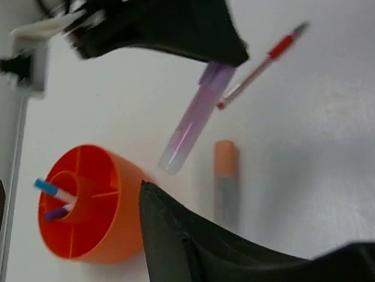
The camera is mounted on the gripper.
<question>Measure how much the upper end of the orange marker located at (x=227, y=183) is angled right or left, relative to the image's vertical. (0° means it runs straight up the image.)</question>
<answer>0 degrees</answer>
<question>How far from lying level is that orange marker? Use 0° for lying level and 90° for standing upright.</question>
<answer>5 degrees</answer>
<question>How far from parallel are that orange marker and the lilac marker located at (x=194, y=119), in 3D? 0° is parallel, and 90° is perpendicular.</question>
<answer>29 degrees</answer>
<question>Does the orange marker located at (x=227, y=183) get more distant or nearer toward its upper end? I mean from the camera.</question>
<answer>More distant</answer>
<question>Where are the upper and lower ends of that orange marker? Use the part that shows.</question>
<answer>(x=227, y=140) and (x=226, y=226)</answer>
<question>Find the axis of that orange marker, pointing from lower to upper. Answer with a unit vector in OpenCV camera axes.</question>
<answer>(0.03, -0.96, 0.27)</answer>
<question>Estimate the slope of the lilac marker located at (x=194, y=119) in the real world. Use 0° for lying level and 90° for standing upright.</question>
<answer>1 degree</answer>
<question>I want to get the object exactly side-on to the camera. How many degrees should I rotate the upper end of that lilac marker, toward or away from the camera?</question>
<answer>Turn it toward the camera by 6 degrees</answer>
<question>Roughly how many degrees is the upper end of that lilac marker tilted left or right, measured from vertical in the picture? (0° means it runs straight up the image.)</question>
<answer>Right by 28 degrees</answer>
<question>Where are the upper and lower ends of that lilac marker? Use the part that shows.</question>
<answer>(x=224, y=63) and (x=166, y=171)</answer>
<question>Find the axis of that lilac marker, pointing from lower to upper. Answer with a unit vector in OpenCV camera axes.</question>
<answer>(0.46, -0.89, 0.04)</answer>
